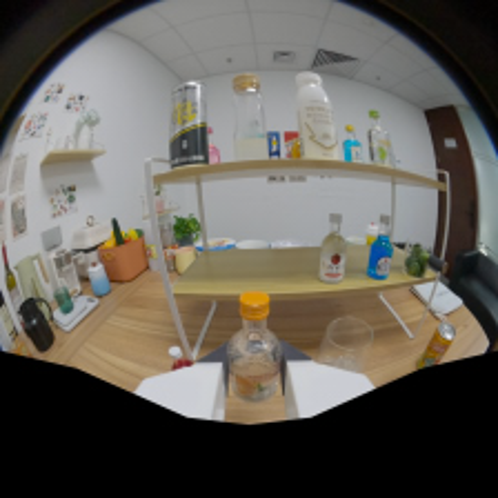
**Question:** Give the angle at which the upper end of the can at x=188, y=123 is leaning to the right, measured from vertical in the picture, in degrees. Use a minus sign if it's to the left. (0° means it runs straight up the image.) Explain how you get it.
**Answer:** Ends: upper x=189, y=82; lower x=189, y=165
Result: 0

